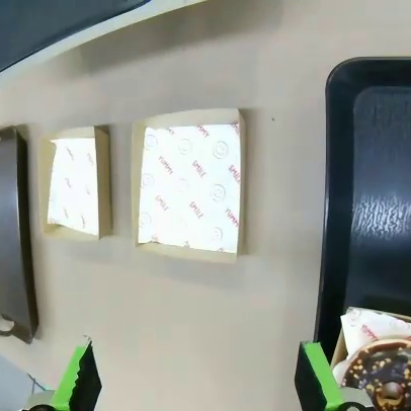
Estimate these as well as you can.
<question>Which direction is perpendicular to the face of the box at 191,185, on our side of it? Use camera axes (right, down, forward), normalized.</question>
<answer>x=-0.53, y=0.06, z=-0.85</answer>
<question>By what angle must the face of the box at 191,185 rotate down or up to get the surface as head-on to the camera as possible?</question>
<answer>Turn it up by 1 degree</answer>
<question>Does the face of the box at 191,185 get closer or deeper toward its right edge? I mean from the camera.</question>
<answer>Closer</answer>
